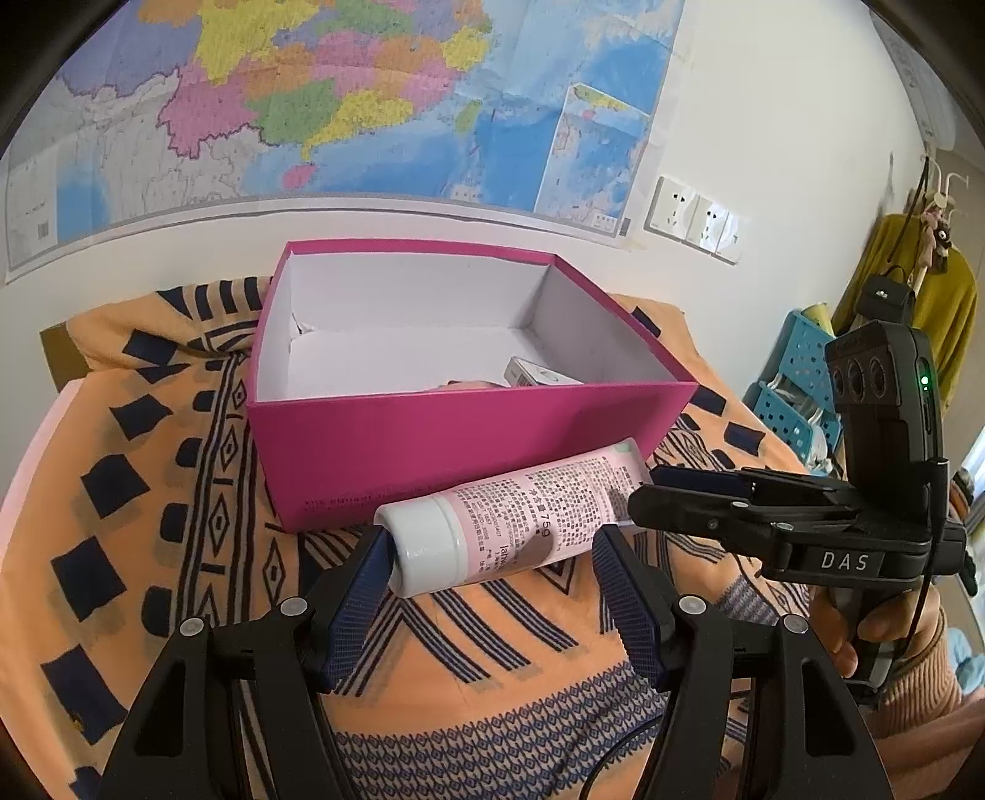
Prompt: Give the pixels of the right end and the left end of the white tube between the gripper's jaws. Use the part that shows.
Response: column 647, row 469 and column 382, row 562

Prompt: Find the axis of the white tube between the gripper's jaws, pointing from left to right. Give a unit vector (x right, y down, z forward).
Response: [0.80, -0.09, 0.59]

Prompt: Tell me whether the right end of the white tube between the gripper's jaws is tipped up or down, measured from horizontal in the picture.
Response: Up.

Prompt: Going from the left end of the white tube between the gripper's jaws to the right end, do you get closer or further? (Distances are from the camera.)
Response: Further.

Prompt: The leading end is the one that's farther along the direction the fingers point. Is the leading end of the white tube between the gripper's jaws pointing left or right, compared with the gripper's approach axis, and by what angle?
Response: Right by 54°.

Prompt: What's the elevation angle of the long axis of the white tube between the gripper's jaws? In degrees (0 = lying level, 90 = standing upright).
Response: 6°.

